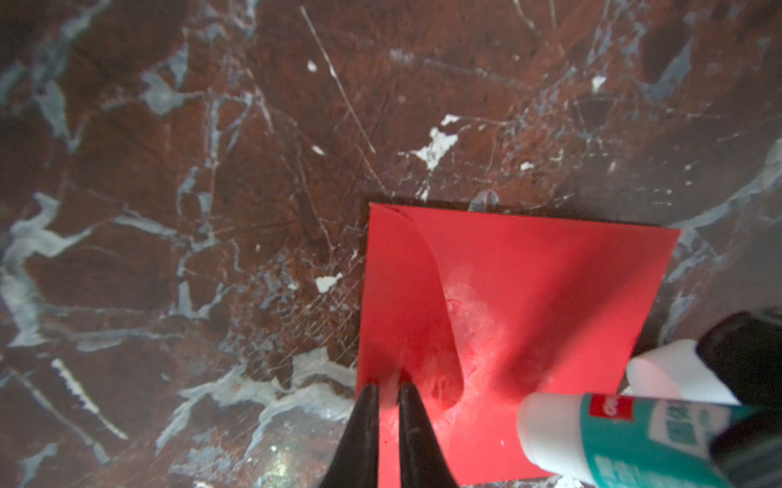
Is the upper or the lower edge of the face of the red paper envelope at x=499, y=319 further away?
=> lower
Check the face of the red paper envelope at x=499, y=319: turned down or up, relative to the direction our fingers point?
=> up
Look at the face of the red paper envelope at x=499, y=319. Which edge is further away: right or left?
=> right
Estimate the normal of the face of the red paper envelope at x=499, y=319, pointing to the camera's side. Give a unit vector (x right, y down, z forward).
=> [0.17, 0.27, -0.95]
